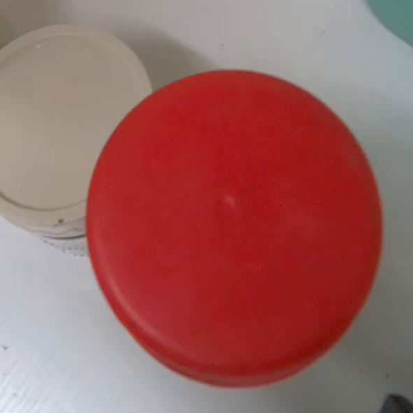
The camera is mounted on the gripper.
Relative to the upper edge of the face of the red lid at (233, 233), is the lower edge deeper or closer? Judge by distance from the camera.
Closer
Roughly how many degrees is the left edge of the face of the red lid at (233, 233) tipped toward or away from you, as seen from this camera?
5 degrees toward me
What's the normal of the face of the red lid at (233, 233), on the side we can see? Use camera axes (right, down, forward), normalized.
(0.03, -0.19, -0.98)
